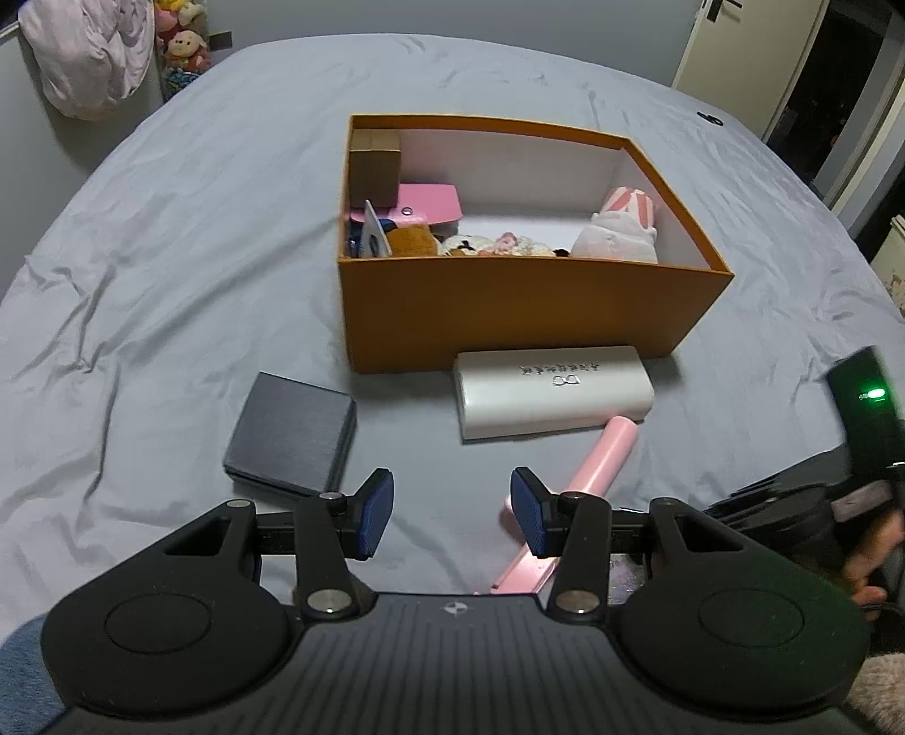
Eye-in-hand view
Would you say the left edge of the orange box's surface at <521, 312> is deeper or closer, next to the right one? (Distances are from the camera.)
closer
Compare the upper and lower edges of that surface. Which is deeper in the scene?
lower
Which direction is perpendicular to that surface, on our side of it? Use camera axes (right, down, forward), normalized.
[0.15, 0.82, -0.55]
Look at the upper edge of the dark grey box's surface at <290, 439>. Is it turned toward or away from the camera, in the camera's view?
away
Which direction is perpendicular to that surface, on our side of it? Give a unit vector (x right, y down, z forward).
[0.18, -0.53, -0.83]
